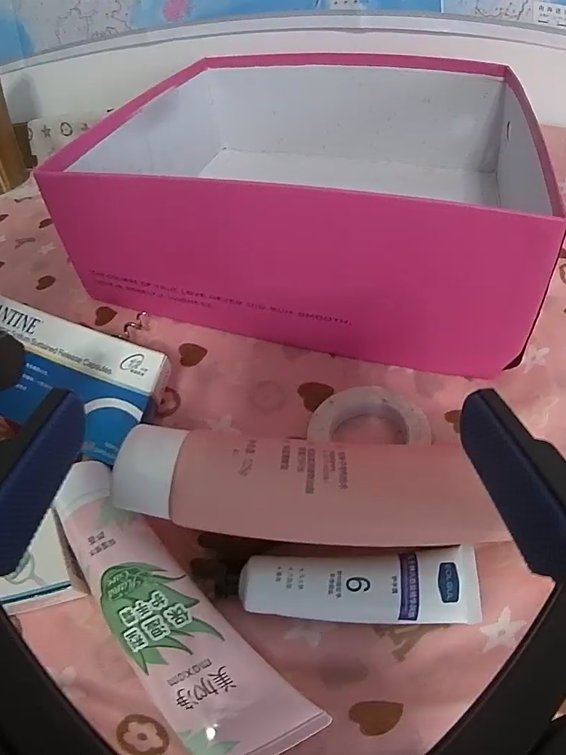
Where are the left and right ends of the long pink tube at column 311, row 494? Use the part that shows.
column 114, row 463 and column 510, row 494
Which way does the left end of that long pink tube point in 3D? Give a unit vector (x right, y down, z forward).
(-0.99, -0.11, -0.01)
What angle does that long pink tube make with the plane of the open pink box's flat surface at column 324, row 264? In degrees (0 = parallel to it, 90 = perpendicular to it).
15°.
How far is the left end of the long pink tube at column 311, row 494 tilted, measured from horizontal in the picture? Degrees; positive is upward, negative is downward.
4
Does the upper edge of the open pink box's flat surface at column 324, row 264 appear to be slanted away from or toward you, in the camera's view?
Toward.
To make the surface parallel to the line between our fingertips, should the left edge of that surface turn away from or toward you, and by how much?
Turn it 21° toward me.
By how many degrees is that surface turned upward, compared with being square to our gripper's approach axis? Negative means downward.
-28
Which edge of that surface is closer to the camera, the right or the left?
Right.
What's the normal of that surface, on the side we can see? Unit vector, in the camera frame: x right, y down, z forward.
(-0.34, 0.78, -0.52)
